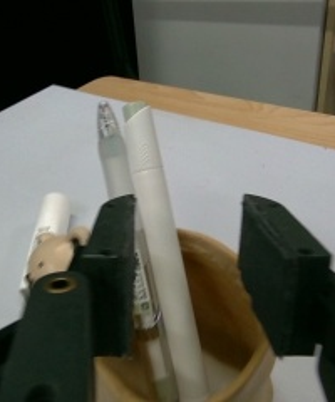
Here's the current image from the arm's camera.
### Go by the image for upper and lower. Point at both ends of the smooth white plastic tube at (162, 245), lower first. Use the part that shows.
(197, 401) and (130, 103)

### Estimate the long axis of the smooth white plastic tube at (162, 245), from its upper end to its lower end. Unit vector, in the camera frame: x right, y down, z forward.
x=0.22, y=0.97, z=-0.06

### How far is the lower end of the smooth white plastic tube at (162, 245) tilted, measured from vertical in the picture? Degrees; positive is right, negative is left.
13

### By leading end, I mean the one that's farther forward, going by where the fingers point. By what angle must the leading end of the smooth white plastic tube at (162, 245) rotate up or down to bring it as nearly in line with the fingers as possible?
turn it 68° down

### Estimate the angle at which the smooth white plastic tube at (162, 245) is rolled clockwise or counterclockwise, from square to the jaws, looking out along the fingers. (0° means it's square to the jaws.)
14° counterclockwise

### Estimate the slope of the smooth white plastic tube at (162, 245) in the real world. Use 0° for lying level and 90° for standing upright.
47°

